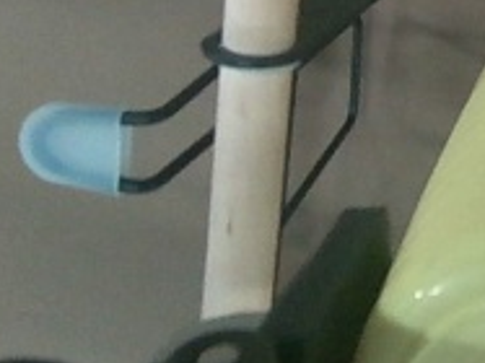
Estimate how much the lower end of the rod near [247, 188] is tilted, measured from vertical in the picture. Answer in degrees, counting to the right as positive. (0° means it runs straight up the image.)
-6
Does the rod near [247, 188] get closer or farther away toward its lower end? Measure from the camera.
Farther away
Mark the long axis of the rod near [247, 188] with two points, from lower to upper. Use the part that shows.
[233, 321] and [261, 64]
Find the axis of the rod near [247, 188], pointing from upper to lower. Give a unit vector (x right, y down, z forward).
(-0.06, 0.96, 0.29)
